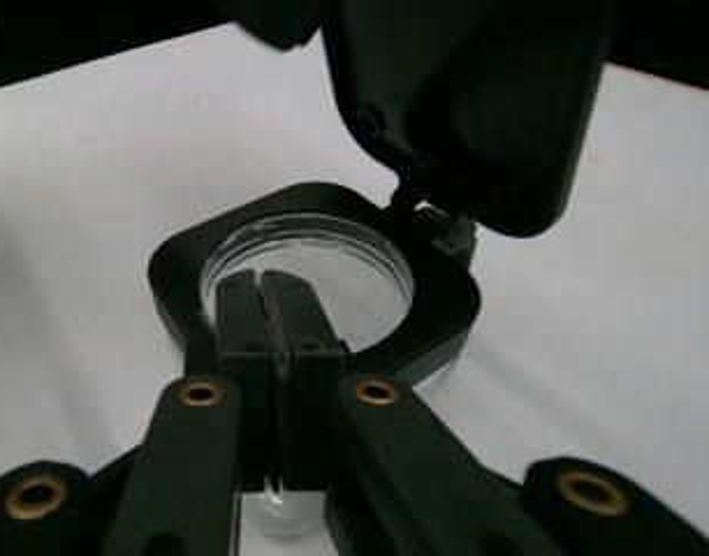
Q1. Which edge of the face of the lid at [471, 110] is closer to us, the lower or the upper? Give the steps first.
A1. Normal (right, down, forward): (-0.72, 0.52, -0.47)
Result: The upper edge.

